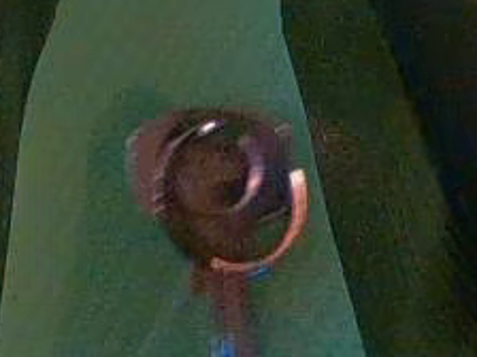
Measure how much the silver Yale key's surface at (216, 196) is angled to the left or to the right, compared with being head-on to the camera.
Left by 2 degrees
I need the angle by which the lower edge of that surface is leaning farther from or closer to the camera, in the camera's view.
Farther by 3 degrees
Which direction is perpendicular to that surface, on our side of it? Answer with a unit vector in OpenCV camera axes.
[-0.01, 0.04, -1.00]
